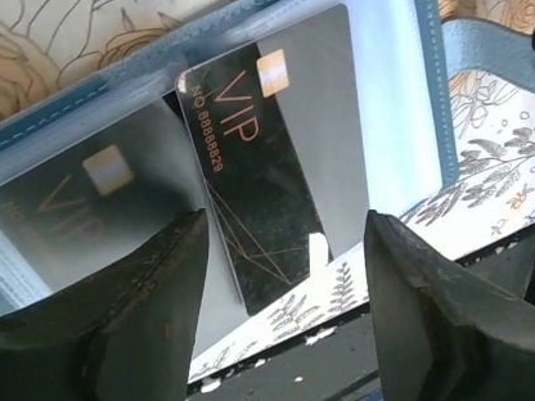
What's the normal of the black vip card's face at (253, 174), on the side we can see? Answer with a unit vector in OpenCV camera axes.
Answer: x=0.55, y=0.43, z=-0.71
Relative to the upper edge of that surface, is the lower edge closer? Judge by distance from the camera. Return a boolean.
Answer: False
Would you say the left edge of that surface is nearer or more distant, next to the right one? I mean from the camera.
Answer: Nearer
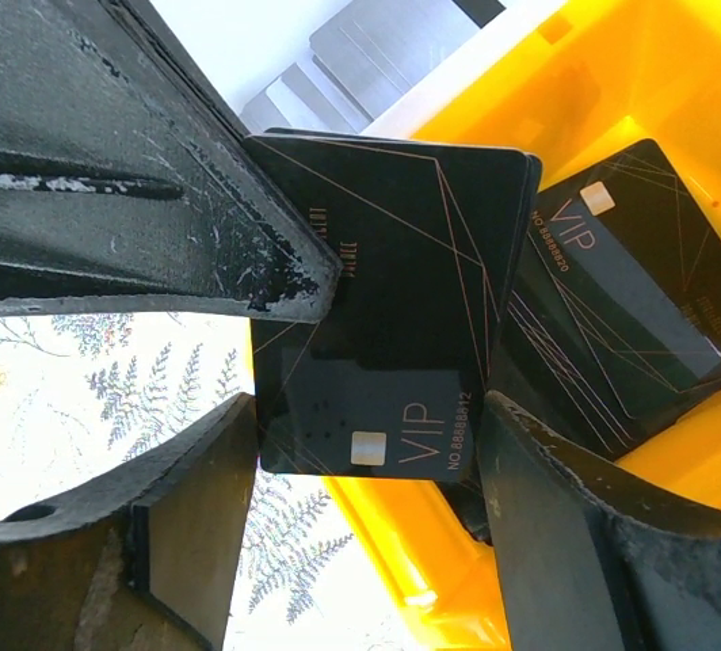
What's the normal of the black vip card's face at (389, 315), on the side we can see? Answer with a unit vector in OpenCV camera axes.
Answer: x=-0.04, y=0.46, z=-0.89
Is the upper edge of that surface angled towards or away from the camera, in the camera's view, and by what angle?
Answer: 26° towards
